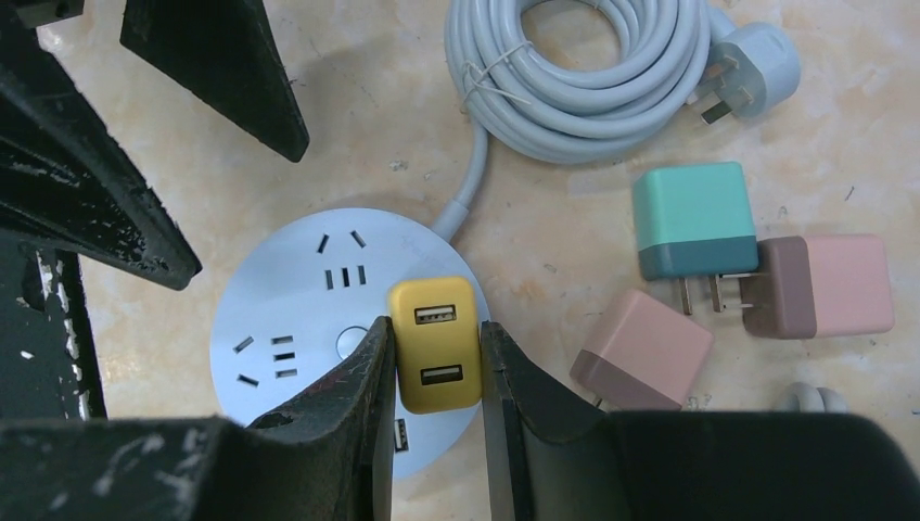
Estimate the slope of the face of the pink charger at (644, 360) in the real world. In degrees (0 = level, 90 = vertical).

6°

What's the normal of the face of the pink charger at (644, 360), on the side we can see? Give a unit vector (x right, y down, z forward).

[-0.01, -0.18, -0.98]

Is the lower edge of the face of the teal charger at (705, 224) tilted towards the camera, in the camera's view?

yes

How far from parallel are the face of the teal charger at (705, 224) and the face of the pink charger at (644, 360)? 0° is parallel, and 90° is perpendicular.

5°

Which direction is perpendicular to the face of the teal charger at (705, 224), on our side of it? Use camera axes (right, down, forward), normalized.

[-0.07, -0.12, -0.99]

